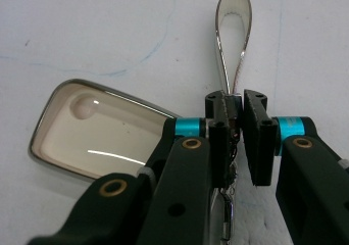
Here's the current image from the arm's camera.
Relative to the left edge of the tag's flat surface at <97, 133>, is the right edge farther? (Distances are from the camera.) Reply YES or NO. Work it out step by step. Normal (right, down, forward): [-0.11, -0.39, -0.92]
Result: NO
